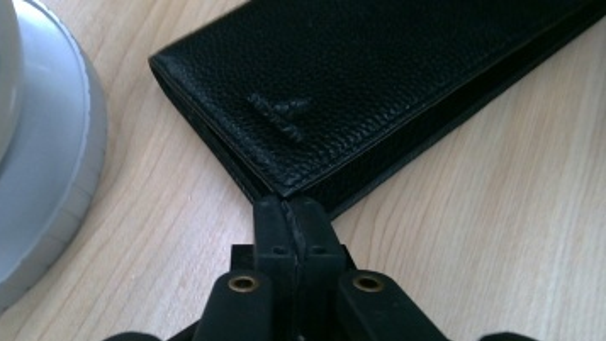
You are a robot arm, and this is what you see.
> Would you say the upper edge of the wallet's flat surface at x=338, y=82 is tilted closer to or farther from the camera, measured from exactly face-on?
Farther from the camera
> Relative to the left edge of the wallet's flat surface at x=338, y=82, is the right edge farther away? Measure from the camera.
Yes
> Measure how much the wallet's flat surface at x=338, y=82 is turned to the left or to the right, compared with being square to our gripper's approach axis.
4° to the left
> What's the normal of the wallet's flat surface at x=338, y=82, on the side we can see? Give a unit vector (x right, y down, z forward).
[0.08, -0.47, -0.88]
